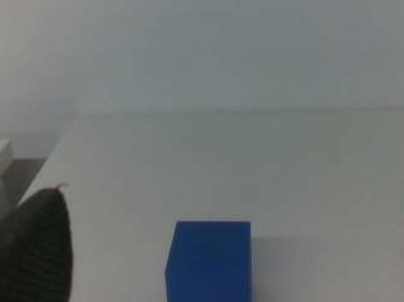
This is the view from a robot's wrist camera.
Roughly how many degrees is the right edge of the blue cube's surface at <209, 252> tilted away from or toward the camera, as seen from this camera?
5° toward
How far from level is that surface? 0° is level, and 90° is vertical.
7°
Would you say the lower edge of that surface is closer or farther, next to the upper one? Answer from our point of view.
Closer
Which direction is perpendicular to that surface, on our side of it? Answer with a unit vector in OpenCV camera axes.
[-0.07, -0.81, -0.59]
